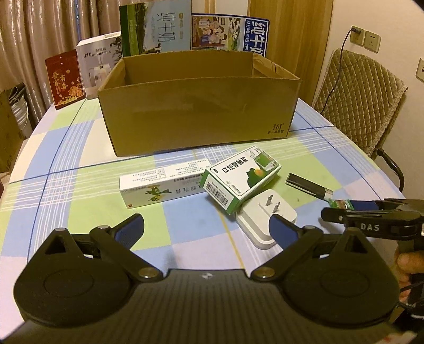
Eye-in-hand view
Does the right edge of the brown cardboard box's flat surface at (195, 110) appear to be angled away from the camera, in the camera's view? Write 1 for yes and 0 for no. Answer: 1
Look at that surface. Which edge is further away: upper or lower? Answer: The lower edge
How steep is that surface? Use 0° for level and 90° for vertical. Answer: 89 deg
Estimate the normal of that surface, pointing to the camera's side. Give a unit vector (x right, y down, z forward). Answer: [0.23, 0.72, -0.66]
